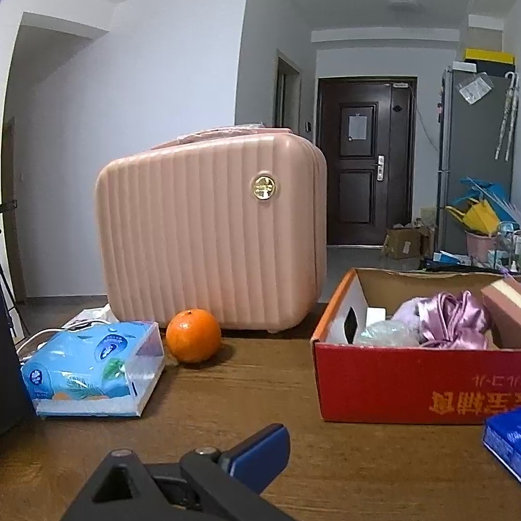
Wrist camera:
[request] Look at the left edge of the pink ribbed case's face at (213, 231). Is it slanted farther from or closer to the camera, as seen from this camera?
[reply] farther from the camera
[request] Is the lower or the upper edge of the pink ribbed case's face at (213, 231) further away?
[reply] the lower edge
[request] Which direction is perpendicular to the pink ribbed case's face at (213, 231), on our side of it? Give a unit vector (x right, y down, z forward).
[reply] [-0.31, 0.22, -0.92]
